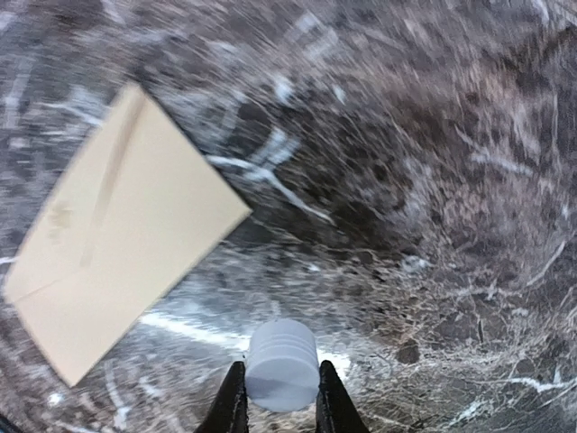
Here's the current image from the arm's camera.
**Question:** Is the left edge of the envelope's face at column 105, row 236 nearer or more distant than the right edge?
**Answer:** more distant

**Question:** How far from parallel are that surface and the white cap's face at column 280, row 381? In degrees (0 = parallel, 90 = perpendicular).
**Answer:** 5 deg

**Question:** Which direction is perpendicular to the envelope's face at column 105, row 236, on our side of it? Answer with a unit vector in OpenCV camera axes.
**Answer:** (-0.09, 0.07, -0.99)

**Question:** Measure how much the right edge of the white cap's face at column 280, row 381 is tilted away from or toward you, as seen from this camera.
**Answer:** toward by 2 deg

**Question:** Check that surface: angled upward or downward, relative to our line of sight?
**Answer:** down

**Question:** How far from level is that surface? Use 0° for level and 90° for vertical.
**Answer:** 5 deg

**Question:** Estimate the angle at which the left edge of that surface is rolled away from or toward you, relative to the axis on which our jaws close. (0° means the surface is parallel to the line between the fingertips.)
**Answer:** away by 2 deg

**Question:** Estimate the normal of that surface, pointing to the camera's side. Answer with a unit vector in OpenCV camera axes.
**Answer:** (-0.01, 0.09, -1.00)

